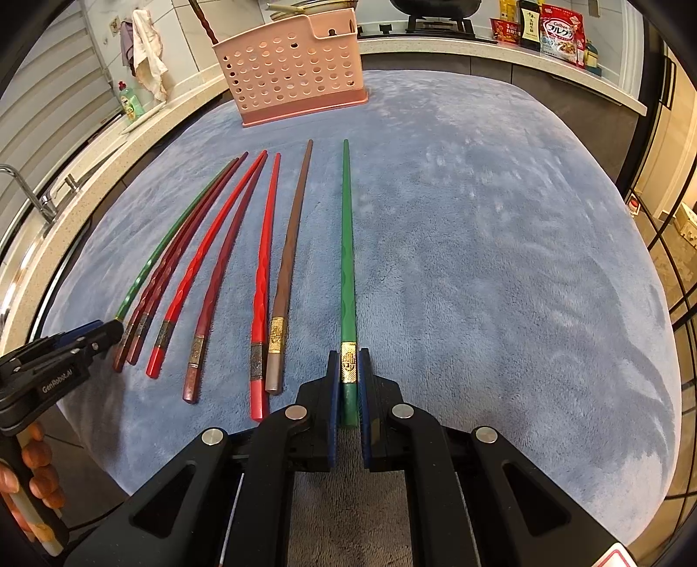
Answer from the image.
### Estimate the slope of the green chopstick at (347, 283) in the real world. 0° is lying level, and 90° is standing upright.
2°.

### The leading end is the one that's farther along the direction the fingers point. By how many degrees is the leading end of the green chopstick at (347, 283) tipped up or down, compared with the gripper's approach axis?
Up by 42°.

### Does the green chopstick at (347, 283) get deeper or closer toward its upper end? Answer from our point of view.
Deeper.

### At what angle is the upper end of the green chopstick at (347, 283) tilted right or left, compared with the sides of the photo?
Left by 1°.

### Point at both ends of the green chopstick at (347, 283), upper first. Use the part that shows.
(346, 139) and (350, 426)

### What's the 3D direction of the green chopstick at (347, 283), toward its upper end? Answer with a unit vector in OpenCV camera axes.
(-0.01, -0.82, 0.57)

